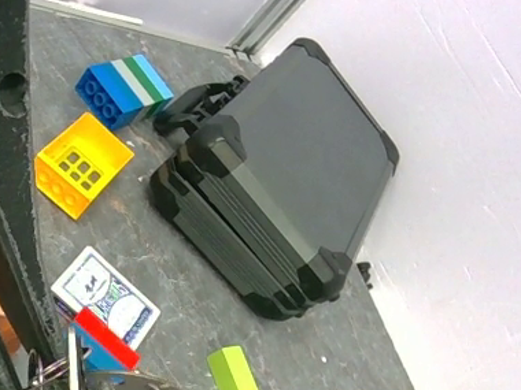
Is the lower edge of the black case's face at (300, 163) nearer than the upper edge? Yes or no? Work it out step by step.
Normal (right, down, forward): x=0.71, y=-0.48, z=-0.51
Result: yes
